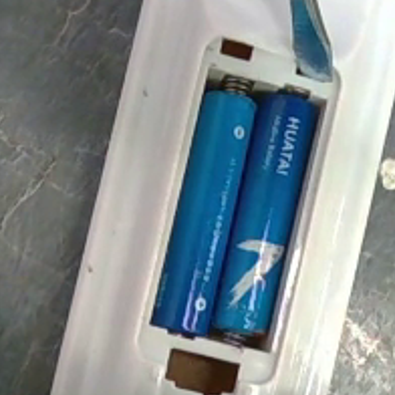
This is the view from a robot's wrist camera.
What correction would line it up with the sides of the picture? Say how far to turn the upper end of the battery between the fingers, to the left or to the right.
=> Turn it 13 degrees to the left
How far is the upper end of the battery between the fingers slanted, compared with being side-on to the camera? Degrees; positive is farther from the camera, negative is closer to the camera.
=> 8
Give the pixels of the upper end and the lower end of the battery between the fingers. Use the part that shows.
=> 234,77 and 177,333
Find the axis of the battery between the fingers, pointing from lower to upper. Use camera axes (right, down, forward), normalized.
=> x=0.22, y=-0.97, z=0.14
